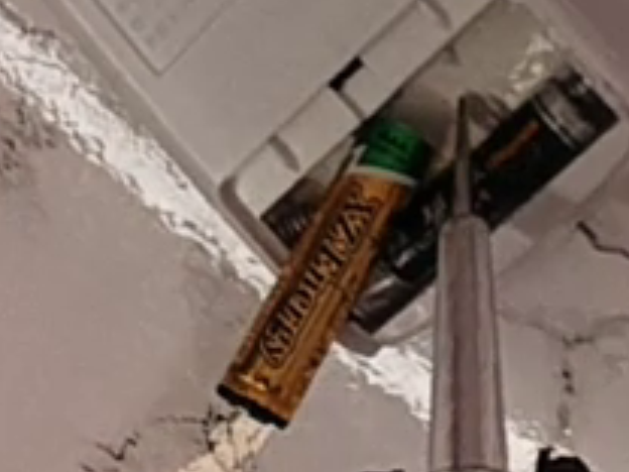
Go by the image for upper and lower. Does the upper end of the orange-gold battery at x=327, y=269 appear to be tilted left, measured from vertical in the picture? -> no
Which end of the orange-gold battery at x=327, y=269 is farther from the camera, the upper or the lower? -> upper
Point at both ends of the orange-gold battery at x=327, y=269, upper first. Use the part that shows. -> x=404, y=126 and x=249, y=412
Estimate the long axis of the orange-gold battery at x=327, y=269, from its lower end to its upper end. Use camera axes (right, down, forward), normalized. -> x=0.47, y=-0.86, z=0.21
